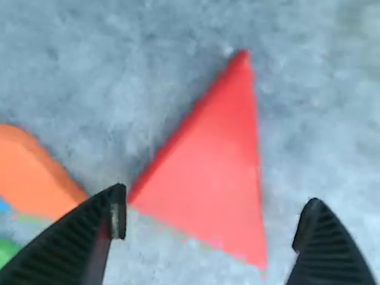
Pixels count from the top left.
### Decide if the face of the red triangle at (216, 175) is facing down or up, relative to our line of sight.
Down

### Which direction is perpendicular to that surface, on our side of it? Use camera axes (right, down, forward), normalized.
x=0.06, y=0.57, z=-0.82

